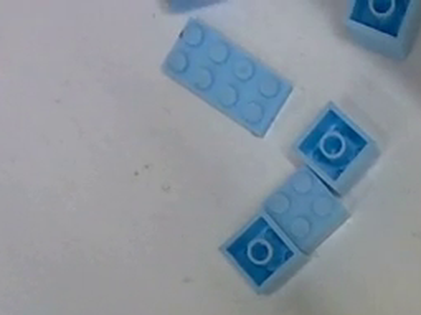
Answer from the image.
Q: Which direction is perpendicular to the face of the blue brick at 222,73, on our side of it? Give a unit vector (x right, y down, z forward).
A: x=-0.38, y=-0.18, z=-0.91
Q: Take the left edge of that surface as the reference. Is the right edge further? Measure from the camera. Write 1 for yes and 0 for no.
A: 0
